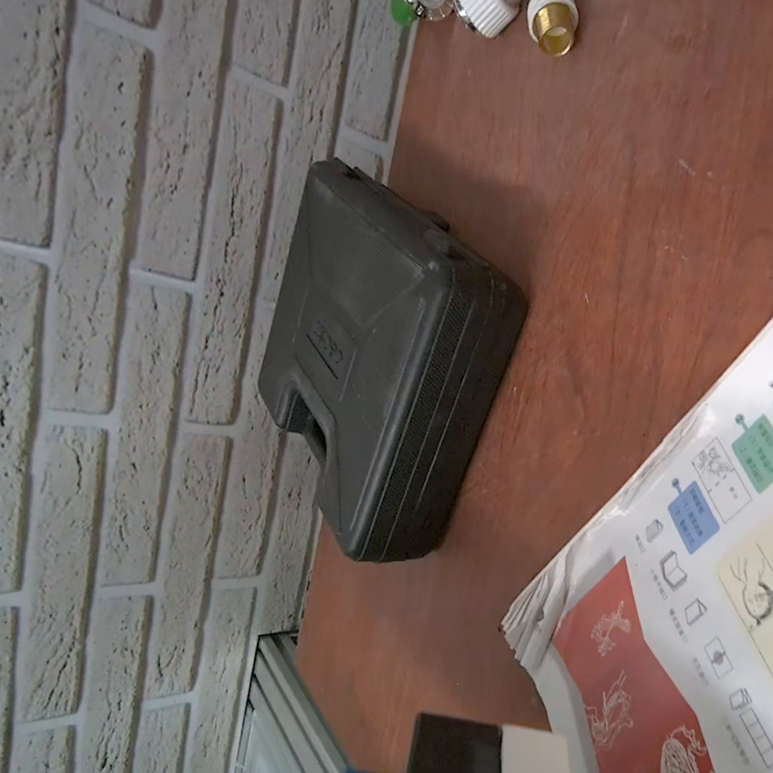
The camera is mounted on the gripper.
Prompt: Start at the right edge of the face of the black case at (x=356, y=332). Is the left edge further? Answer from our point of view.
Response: yes

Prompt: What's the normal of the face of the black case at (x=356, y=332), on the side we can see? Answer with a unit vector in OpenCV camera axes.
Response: x=-0.88, y=-0.13, z=-0.46

